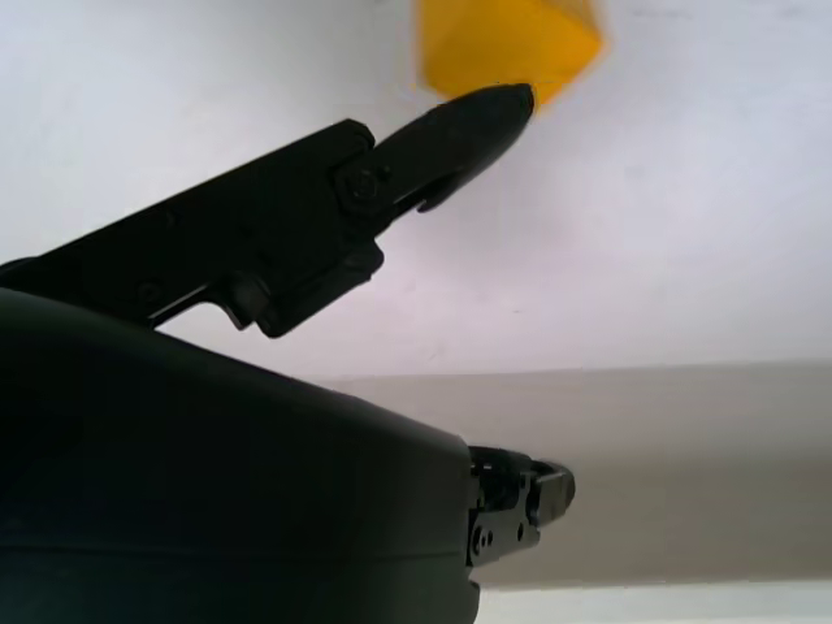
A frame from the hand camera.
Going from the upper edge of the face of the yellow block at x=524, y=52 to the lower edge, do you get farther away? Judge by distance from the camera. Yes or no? yes
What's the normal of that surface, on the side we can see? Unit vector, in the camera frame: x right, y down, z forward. (0.02, 0.88, -0.47)
